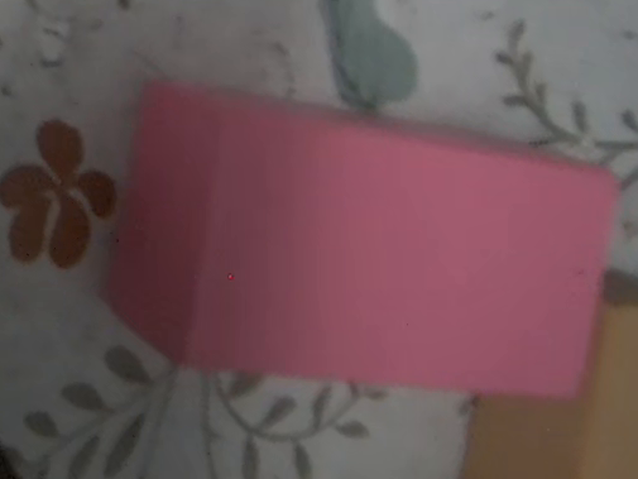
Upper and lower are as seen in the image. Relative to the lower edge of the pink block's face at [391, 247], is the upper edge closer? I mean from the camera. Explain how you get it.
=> Normal (right, down, forward): x=0.67, y=0.31, z=-0.67
Result: yep
